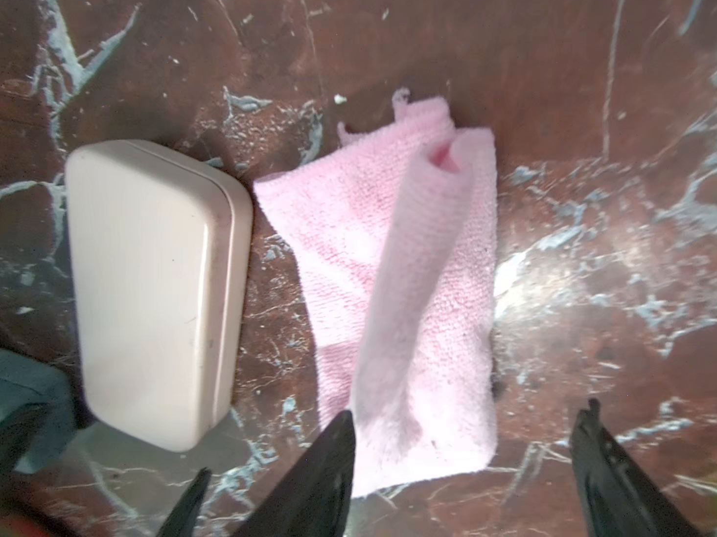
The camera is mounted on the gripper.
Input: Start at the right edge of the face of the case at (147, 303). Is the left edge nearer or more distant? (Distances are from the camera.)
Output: more distant
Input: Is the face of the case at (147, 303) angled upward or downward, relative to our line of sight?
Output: downward
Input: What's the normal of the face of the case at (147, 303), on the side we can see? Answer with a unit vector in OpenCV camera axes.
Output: [-0.39, 0.42, -0.82]
